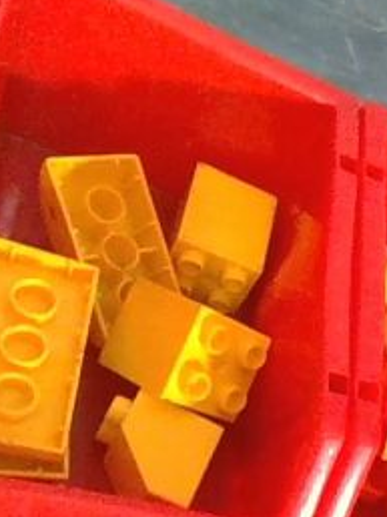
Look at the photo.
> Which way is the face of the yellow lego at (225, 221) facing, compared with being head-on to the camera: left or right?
Right
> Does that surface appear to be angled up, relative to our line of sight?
Yes
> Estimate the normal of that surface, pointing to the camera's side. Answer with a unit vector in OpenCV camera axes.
(0.30, -0.52, -0.80)
